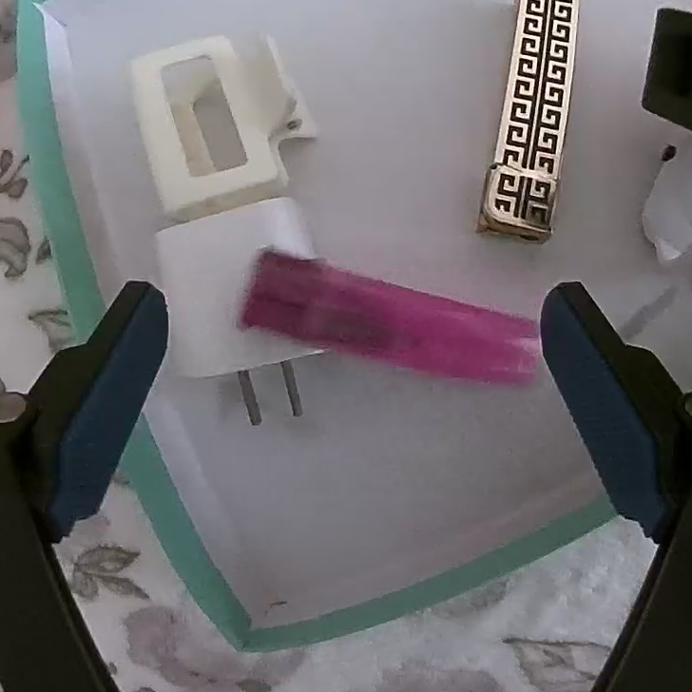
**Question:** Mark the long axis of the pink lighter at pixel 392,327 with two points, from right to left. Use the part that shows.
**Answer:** 536,363 and 250,284

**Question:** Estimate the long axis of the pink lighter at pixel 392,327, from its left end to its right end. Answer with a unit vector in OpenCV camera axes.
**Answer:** [0.94, 0.27, 0.22]

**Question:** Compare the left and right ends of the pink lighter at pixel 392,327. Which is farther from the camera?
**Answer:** the right end

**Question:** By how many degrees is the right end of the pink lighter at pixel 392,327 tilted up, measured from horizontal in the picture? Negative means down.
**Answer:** -15

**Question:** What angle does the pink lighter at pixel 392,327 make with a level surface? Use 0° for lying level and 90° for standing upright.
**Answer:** 20 deg

